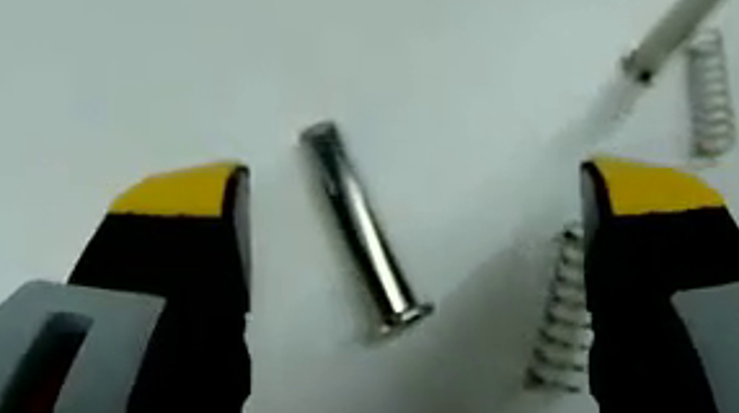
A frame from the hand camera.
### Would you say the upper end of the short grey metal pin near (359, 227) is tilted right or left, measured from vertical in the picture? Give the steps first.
Ends: upper (316, 123); lower (406, 327)
Result: left

